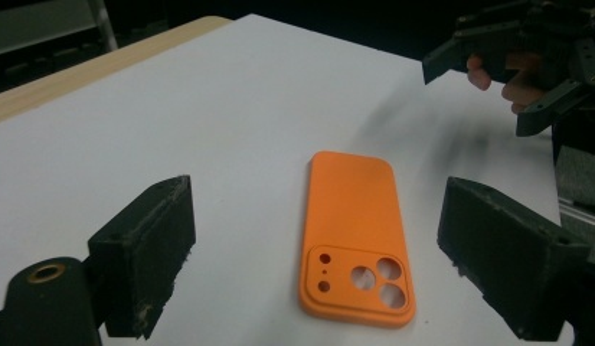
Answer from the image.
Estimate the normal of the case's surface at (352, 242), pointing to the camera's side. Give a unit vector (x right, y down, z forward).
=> (0.11, -0.73, -0.68)
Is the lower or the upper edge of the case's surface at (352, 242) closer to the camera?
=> lower
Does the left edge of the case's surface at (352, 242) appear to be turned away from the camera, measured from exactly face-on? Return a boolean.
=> false
